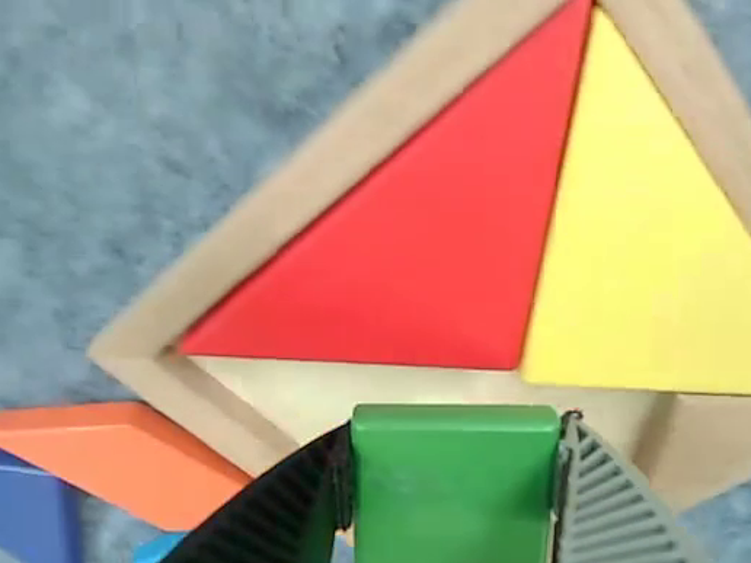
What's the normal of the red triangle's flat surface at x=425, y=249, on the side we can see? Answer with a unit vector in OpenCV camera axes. (-0.05, 0.47, -0.88)
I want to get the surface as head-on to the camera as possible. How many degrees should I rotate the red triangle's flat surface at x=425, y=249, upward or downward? Turn it up by 25 deg
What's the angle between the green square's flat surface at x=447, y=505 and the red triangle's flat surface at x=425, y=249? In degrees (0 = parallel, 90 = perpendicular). 14 deg
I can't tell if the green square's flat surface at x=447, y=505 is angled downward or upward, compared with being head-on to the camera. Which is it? Down
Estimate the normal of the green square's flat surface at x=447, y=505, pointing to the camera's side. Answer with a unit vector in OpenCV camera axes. (-0.09, 0.24, -0.97)
